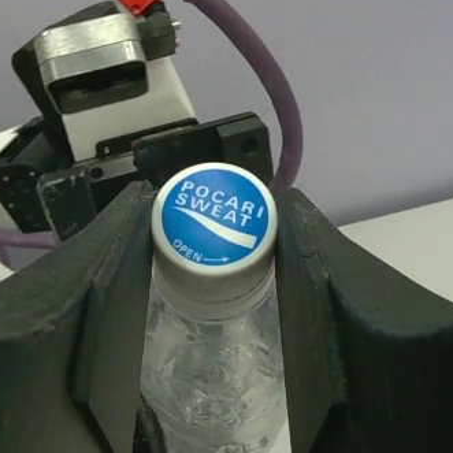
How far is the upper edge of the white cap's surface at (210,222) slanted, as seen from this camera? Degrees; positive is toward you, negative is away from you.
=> -25
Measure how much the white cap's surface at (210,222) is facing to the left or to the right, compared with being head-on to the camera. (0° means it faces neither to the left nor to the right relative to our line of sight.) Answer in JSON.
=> {"direction": "left", "degrees": 3}
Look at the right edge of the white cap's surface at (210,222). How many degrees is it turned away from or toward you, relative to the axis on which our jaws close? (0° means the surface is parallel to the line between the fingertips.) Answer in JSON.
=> {"direction": "toward", "degrees": 2}
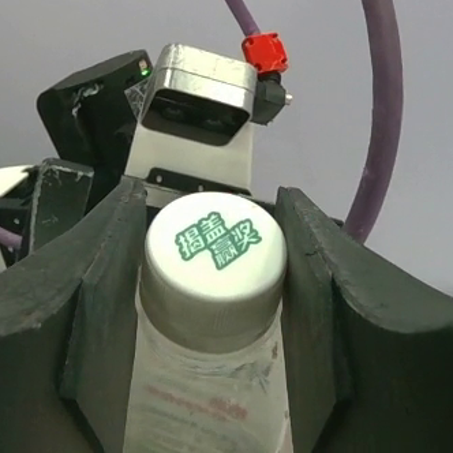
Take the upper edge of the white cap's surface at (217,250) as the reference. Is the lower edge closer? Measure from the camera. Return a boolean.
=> true
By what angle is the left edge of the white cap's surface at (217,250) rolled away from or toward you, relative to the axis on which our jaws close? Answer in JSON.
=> {"direction": "toward", "degrees": 3}
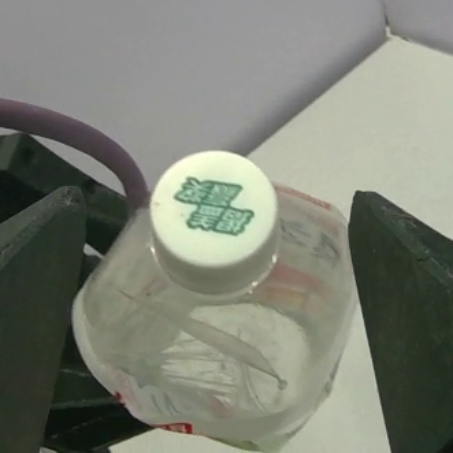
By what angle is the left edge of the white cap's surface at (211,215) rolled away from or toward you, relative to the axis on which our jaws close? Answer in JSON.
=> {"direction": "none", "degrees": 0}
